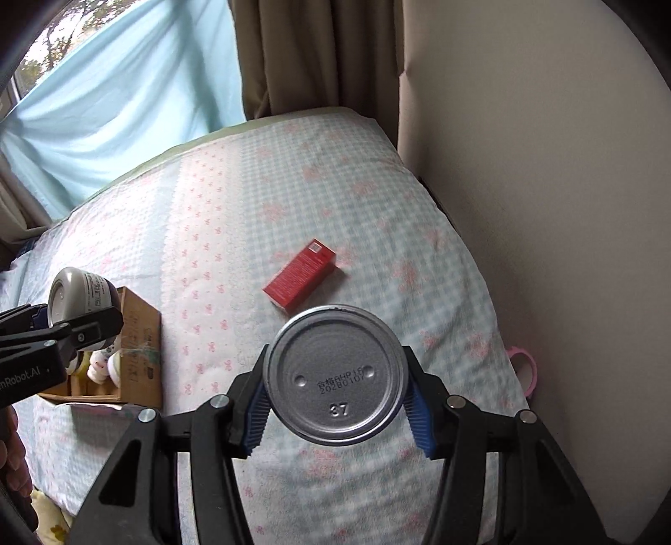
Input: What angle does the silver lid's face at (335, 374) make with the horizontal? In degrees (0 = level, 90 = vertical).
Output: 13°
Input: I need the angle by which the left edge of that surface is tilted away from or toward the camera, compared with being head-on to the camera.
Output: away by 3°
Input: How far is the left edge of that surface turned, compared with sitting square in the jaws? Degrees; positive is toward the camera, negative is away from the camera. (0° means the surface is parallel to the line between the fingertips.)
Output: -3
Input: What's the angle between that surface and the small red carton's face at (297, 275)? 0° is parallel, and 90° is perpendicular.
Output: 11°
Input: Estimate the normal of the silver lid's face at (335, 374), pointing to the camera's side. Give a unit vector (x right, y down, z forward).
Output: x=-0.05, y=-0.26, z=-0.96
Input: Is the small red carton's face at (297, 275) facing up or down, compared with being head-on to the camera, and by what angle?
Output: up by 25°
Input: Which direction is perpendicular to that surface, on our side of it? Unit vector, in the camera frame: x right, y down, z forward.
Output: x=0.01, y=-0.43, z=-0.90
